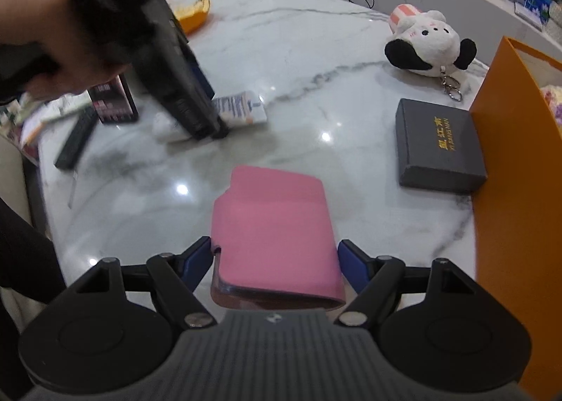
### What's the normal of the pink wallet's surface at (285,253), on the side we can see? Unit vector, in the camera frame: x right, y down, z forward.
x=0.17, y=-0.50, z=-0.85

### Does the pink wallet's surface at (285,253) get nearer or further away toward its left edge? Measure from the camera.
Nearer

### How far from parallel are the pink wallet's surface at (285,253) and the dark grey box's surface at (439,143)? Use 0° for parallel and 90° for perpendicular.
18°

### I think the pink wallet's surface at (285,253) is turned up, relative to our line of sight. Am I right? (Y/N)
Y

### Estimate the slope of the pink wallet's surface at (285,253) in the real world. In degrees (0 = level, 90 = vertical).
18°

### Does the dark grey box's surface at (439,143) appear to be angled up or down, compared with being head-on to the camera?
Up

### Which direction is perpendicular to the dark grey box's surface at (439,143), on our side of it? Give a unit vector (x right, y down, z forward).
x=-0.12, y=-0.41, z=-0.90

